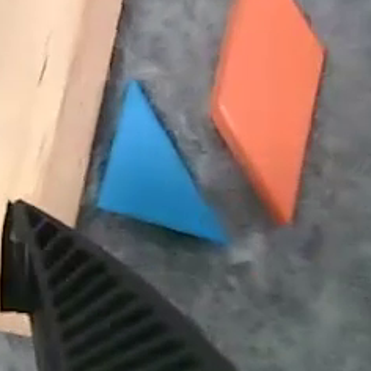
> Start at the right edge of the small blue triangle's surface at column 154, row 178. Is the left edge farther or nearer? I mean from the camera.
Nearer.
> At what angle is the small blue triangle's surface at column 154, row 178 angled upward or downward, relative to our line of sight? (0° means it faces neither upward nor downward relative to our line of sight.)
4° up.
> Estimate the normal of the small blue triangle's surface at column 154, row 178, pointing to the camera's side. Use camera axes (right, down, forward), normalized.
(0.21, -0.05, -0.98)
